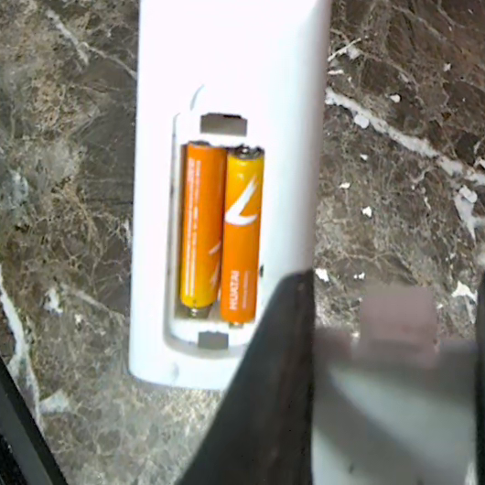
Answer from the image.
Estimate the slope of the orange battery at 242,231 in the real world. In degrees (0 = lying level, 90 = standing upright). 29 deg
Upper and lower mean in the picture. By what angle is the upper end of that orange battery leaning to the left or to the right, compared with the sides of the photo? 4 deg to the right
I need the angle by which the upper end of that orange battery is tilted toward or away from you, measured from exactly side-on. 28 deg toward me
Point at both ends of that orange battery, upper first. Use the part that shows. 247,146 and 236,324
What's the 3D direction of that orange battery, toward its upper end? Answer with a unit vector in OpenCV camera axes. (0.02, -0.88, -0.47)
